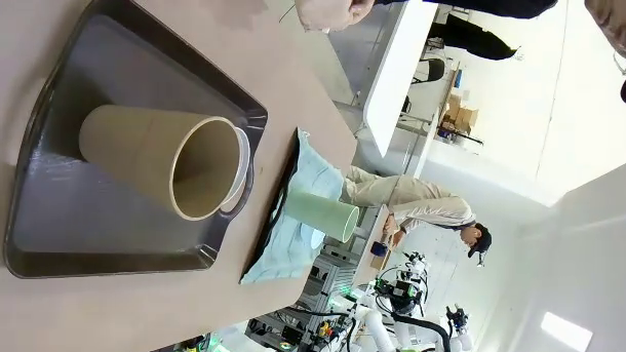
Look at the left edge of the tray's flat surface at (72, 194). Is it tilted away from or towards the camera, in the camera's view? Towards.
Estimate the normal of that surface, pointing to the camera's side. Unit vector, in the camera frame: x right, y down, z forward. [0.89, 0.30, -0.35]
